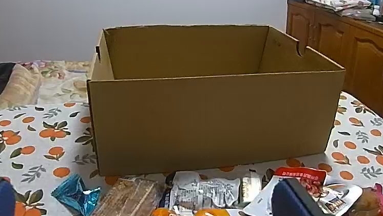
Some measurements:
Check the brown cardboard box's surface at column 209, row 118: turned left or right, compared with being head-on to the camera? right
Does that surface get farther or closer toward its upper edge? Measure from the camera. closer
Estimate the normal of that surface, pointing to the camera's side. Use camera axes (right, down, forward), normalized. [0.20, 0.50, -0.84]
